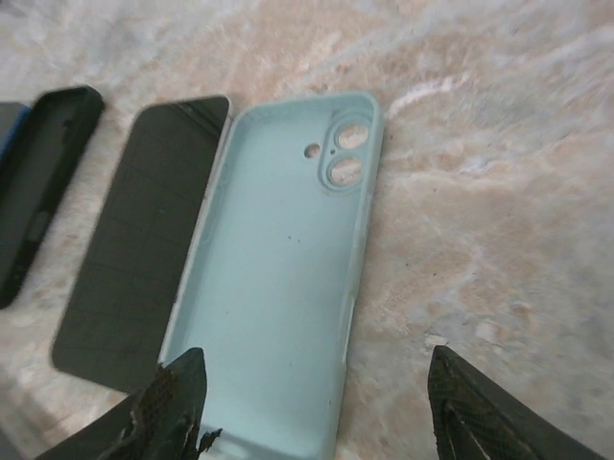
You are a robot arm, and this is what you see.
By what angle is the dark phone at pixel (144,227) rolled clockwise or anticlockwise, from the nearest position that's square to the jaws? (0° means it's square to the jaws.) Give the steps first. Ends: upper (194,83); lower (90,386)
Axis, lower to upper (right, down, forward): x=0.21, y=-0.94, z=0.27
Fingers: x=0.02, y=-0.44, z=0.90
Result: clockwise by 16 degrees
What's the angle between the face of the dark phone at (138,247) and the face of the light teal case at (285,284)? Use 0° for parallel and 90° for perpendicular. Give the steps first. Normal (right, down, forward): x=-0.39, y=-0.33, z=-0.86
Other normal: x=-0.38, y=-0.36, z=-0.85
Result: 2 degrees
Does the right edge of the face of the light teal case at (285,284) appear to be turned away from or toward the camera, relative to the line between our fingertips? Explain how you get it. Normal (right, down, forward): x=-0.38, y=-0.36, z=-0.85
Line between the fingertips: x=1.00, y=-0.01, z=-0.03
Result: toward
